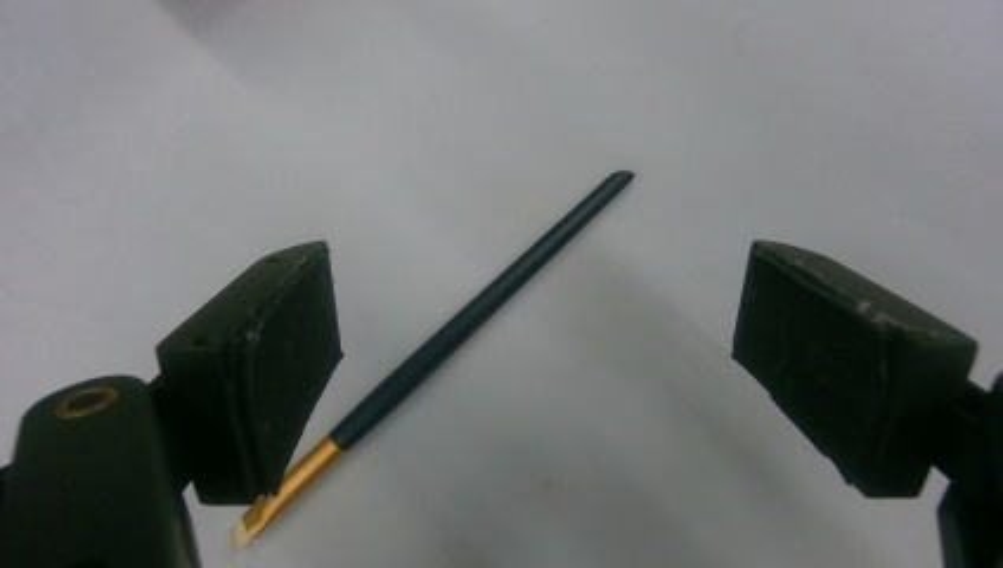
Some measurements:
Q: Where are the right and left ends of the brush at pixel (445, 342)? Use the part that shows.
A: (630, 171) and (230, 542)
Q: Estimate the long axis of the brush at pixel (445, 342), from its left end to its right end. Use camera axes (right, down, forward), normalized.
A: x=0.73, y=-0.68, z=-0.01
